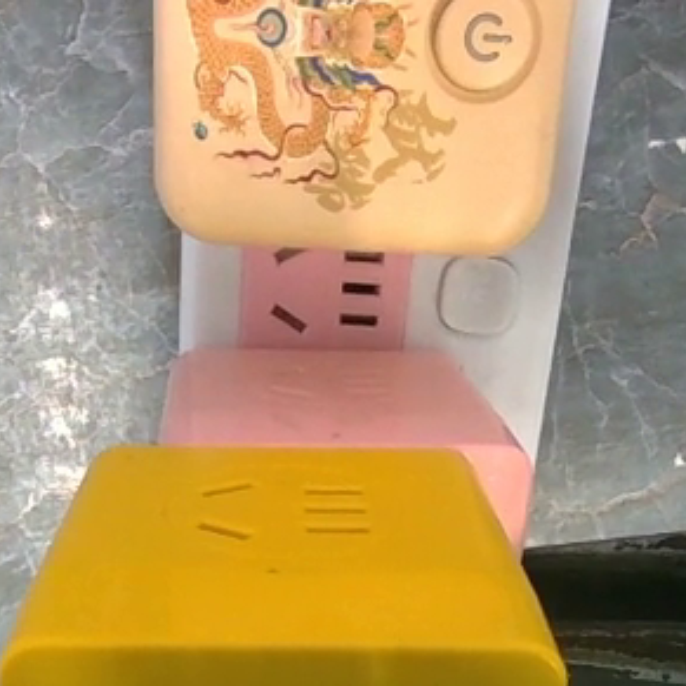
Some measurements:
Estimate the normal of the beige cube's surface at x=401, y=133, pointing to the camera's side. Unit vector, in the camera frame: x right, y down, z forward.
(0.08, 0.24, -0.97)
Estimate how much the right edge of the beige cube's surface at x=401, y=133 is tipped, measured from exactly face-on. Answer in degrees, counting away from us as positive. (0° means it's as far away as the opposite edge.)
8
